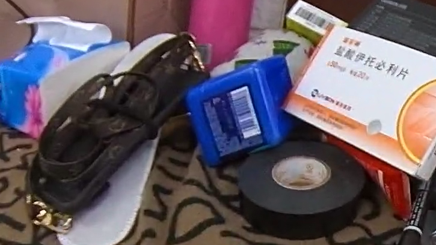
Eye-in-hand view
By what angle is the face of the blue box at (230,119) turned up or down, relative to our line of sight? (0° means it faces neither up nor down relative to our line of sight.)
14° down
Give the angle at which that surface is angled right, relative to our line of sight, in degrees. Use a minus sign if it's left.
-23
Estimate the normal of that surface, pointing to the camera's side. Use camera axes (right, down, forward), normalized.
(-0.40, 0.23, -0.89)
